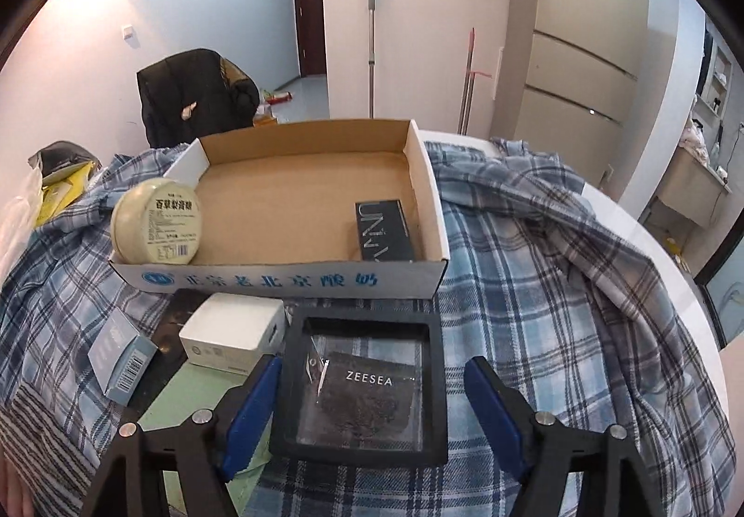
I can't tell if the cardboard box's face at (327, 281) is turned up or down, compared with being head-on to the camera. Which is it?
down
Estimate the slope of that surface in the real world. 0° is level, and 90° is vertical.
88 deg
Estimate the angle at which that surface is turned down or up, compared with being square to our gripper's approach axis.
41 deg down
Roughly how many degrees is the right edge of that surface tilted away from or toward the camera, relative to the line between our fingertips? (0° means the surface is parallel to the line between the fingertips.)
1 deg away from the camera
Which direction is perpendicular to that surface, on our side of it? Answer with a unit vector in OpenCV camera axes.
x=0.01, y=0.78, z=-0.63
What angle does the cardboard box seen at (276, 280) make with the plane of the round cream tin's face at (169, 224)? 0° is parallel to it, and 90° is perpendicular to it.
78 deg
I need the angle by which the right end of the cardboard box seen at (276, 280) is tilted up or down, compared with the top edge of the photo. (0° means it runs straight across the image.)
1 deg down
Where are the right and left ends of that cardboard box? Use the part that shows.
(445, 283) and (112, 278)
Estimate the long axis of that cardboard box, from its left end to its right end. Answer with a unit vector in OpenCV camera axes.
x=1.00, y=0.02, z=0.02
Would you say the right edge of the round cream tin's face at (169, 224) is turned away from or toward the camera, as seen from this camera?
away from the camera
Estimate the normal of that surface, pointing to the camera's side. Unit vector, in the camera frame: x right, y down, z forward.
x=0.98, y=0.03, z=-0.19
